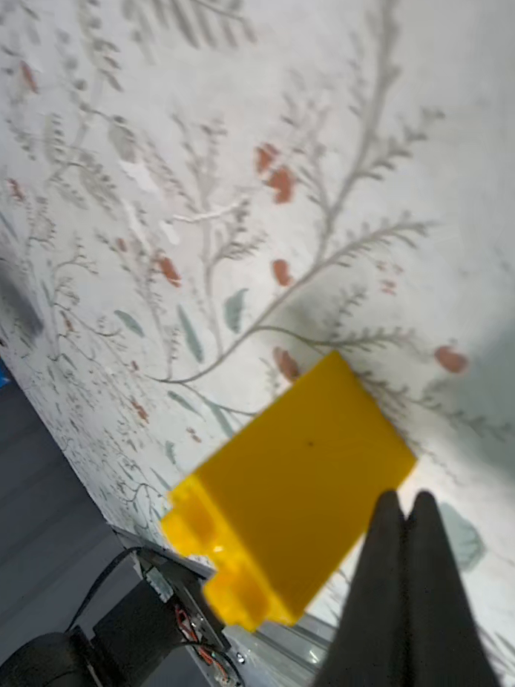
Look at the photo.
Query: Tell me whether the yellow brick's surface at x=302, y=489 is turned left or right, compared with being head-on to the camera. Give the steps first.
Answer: Normal (right, down, forward): (0.26, -0.33, -0.91)
Result: right
